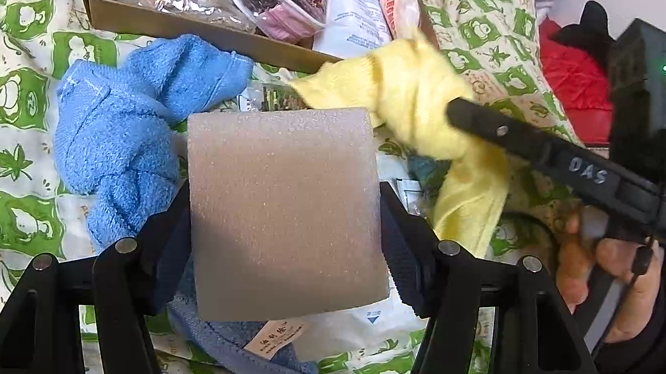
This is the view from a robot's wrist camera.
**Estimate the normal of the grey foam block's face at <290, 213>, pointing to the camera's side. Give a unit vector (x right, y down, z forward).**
(0.27, -0.03, -0.96)

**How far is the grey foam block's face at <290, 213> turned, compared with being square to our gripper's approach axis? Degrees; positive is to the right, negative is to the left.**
7

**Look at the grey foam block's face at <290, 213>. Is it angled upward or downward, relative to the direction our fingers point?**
Up.

